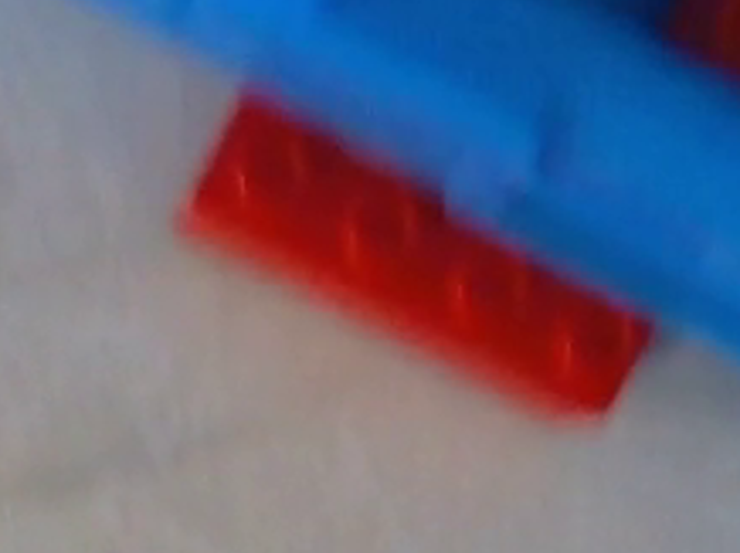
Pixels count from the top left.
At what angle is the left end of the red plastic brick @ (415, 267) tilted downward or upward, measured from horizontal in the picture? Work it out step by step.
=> Ends: left (215, 149); right (621, 390)
Result: 31° upward
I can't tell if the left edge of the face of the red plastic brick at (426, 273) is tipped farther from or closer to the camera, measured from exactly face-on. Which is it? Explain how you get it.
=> Normal (right, down, forward): [0.21, -0.03, -0.98]
Result: Closer to the camera
